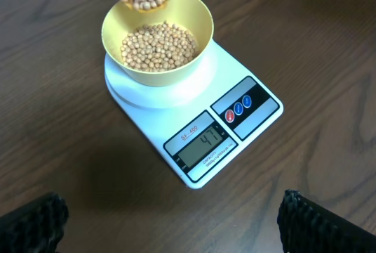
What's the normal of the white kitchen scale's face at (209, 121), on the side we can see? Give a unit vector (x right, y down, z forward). [0.08, -0.31, -0.95]
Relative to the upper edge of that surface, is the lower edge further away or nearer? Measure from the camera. nearer
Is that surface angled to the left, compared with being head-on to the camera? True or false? false
